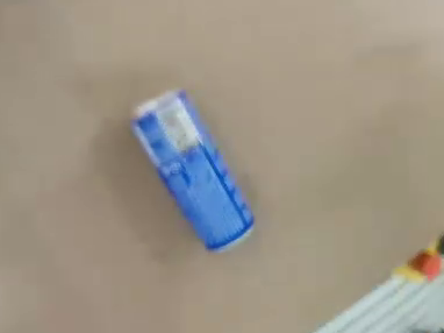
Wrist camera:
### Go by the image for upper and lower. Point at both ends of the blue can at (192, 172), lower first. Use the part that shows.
(233, 244) and (152, 98)

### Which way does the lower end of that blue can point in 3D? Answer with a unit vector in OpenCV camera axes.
x=0.47, y=0.87, z=0.18

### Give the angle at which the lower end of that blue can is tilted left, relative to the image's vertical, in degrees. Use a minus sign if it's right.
-29

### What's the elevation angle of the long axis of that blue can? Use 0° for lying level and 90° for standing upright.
0 degrees

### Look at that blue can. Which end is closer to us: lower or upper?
the upper end

